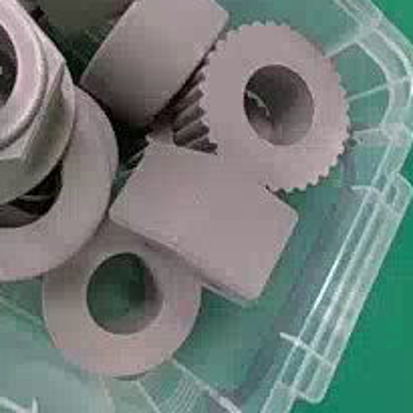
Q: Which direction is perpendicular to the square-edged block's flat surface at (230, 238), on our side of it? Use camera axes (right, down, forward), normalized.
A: (0.39, -0.07, -0.92)
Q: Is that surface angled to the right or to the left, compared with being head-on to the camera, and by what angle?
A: To the right by 26°
